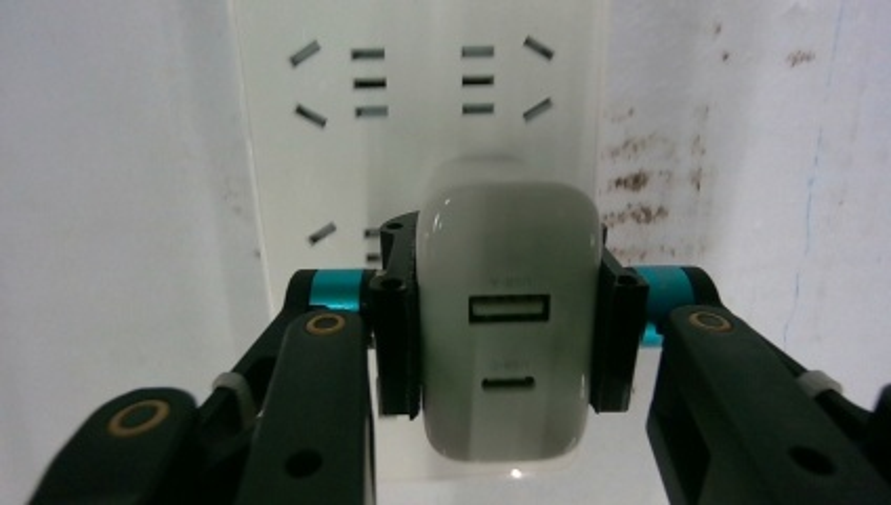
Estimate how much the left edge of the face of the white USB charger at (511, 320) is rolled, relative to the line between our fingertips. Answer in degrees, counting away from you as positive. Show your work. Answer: Normal (right, down, forward): x=0.04, y=0.20, z=-0.98
Line between the fingertips: x=1.00, y=0.01, z=0.01
Result: -2
